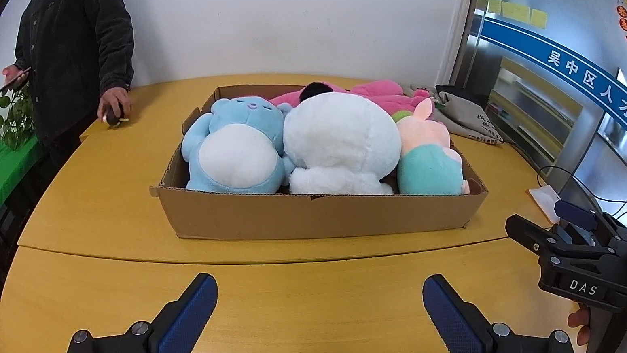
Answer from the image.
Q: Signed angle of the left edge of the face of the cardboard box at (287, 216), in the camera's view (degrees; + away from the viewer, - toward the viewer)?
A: -4
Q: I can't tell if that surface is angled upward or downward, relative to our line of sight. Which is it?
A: down
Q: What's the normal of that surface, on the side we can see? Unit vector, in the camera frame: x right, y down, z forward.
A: (0.11, 0.68, -0.72)
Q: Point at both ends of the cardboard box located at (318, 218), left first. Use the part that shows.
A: (149, 216) and (487, 214)
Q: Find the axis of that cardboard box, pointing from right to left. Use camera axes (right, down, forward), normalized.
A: (-0.98, -0.03, -0.18)
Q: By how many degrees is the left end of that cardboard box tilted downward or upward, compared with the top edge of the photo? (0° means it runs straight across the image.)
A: 0 degrees
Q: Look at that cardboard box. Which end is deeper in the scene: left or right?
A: right
